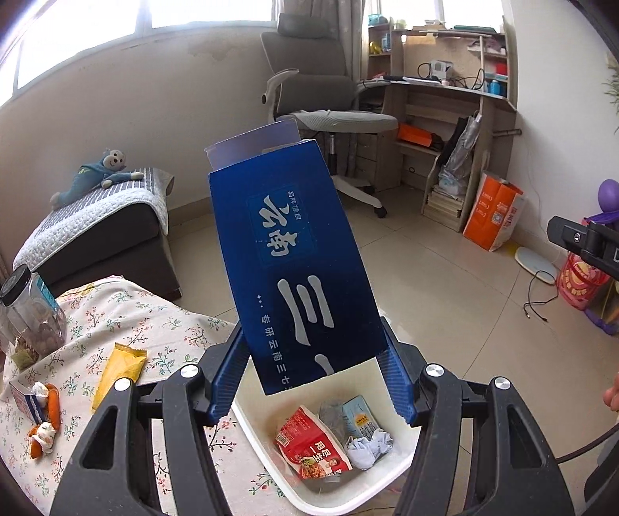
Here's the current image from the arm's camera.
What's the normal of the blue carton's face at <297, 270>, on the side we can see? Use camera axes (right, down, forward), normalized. [-0.02, -0.15, -0.99]
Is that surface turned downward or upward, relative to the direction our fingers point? Up
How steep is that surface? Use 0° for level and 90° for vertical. 46 deg
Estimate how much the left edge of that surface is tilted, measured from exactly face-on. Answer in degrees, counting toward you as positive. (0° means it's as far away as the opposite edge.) -4
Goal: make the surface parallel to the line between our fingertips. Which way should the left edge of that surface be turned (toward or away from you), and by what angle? Turn it toward me by 2 deg
